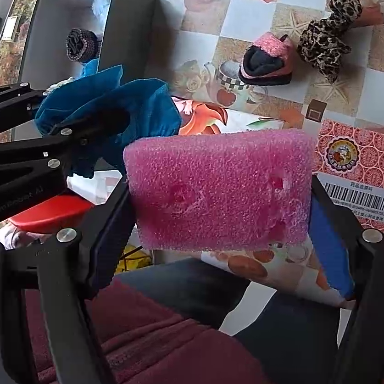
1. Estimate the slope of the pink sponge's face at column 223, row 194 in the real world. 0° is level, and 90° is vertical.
21 degrees.
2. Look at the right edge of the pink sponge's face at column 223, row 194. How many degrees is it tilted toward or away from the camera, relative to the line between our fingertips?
4 degrees toward.
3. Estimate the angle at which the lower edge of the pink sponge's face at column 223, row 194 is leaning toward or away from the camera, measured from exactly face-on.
24 degrees away.
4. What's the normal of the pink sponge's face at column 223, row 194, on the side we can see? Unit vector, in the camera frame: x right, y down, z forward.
(-0.15, 0.39, -0.91)
